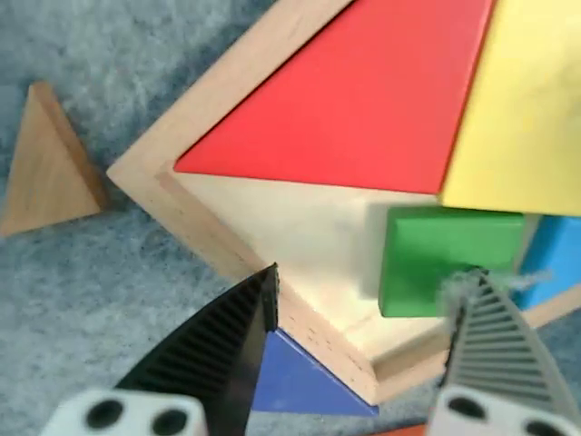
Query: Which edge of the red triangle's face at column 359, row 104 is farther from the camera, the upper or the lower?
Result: Lower
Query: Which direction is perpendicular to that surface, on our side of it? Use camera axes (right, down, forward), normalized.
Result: x=-0.05, y=0.48, z=-0.88
